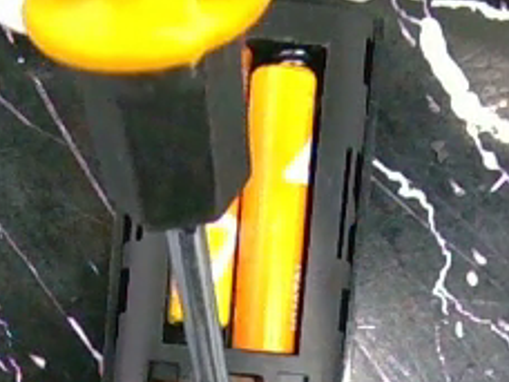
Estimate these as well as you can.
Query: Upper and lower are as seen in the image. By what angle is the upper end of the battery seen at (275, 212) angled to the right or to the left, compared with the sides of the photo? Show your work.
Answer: Ends: upper (287, 58); lower (263, 352)
Result: To the right by 5°
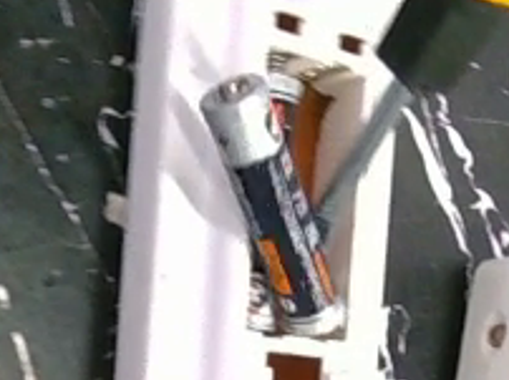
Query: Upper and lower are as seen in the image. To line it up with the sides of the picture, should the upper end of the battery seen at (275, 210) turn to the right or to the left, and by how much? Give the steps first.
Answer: Ends: upper (229, 79); lower (320, 337)
Result: Turn it to the right by 19°
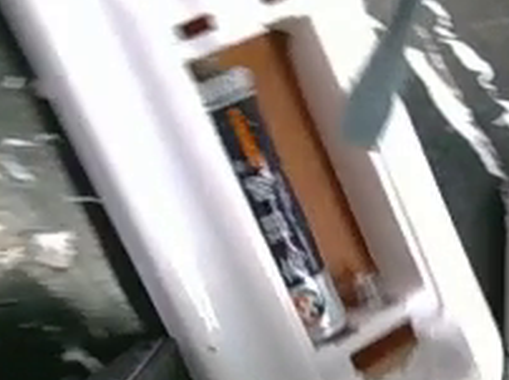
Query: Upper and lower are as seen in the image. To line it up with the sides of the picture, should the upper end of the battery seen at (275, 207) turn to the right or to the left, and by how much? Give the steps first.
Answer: Ends: upper (218, 73); lower (331, 338)
Result: Turn it to the right by 23°
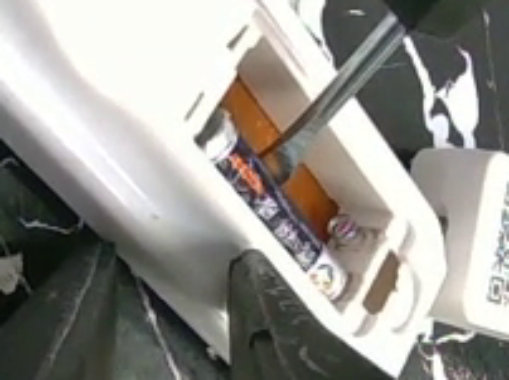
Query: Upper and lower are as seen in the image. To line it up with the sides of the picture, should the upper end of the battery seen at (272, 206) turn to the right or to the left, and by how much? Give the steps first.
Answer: Ends: upper (204, 121); lower (341, 292)
Result: Turn it to the right by 39°
